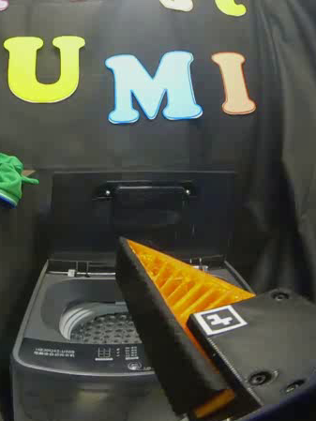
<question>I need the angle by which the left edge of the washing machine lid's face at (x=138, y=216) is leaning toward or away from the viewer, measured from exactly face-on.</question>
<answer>6° toward</answer>
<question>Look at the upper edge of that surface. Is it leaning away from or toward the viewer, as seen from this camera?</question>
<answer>toward</answer>
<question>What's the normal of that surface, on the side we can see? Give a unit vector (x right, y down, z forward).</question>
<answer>x=0.17, y=0.23, z=-0.96</answer>
